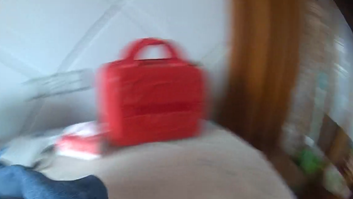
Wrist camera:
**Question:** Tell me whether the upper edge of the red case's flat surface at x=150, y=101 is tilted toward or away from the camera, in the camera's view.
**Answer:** Toward

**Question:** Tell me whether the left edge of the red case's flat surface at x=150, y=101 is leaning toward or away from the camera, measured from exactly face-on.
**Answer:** Toward

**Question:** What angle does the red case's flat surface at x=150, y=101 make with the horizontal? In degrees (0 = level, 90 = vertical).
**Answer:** 87°

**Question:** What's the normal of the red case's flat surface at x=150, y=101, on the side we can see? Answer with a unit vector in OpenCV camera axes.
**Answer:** (0.44, 0.32, -0.84)

